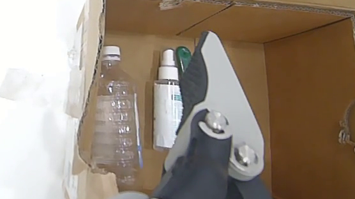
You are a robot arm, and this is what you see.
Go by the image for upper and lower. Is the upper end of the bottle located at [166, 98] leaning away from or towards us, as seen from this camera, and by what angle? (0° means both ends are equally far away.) away from us by 4°
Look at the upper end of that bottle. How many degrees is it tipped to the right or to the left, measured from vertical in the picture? to the right by 3°
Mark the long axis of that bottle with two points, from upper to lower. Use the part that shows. [169, 49] and [163, 149]
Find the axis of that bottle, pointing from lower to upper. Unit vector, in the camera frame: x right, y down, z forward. [0.09, -0.99, 0.07]
